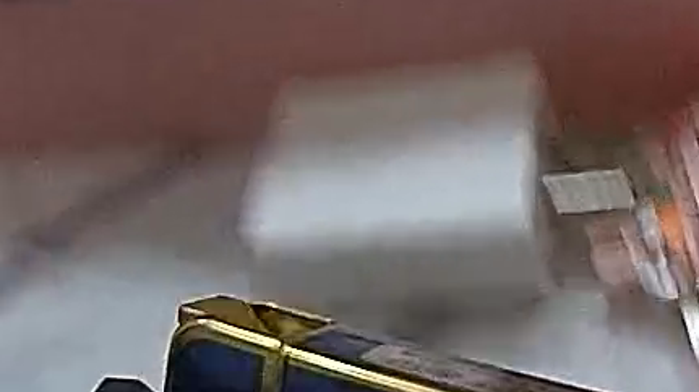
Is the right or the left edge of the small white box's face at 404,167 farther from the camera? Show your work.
Normal (right, down, forward): x=-0.33, y=-0.60, z=-0.73
Result: Left
